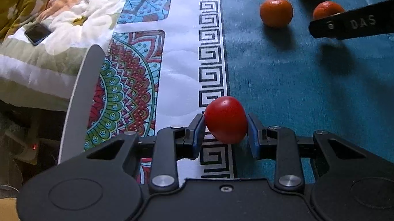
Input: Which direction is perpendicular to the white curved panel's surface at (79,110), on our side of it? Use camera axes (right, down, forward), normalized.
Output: [0.99, -0.03, -0.10]
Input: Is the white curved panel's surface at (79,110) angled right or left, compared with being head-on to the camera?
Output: right
